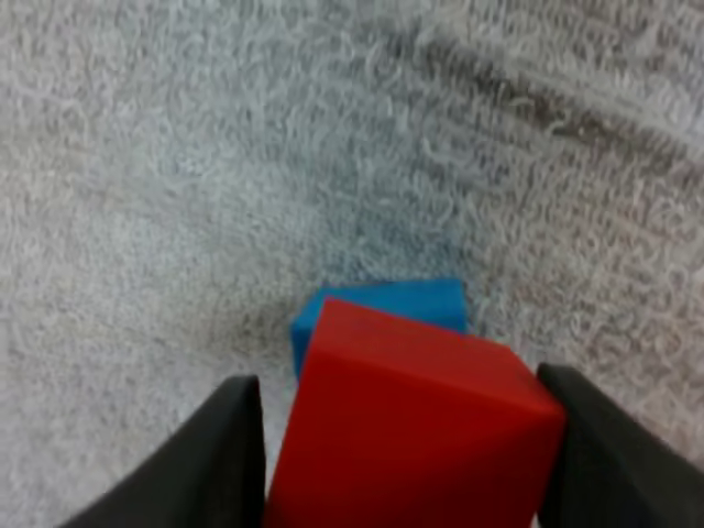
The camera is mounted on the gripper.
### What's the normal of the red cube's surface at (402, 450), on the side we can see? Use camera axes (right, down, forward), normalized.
(0.01, 0.13, -0.99)

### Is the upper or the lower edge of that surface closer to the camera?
the upper edge

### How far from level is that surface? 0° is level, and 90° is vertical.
8 deg

